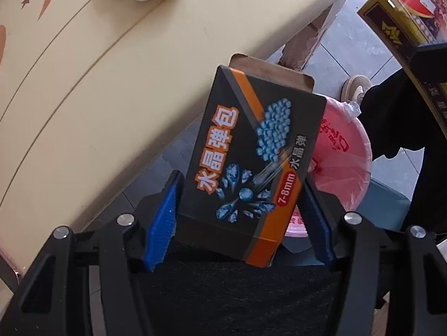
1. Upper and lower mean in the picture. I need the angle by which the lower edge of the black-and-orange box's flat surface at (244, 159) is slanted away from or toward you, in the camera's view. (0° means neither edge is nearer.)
away by 8 deg
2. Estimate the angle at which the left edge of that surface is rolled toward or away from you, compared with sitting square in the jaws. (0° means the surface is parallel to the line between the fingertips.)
away by 3 deg
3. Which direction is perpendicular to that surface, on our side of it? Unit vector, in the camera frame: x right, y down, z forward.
(-0.11, 0.17, -0.98)
